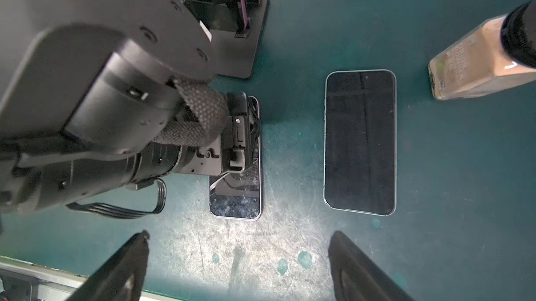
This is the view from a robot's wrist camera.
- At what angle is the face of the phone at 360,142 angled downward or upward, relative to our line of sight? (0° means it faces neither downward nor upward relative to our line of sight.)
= 0°
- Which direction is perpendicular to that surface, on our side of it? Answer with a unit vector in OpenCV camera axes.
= x=-0.19, y=0.03, z=-0.98
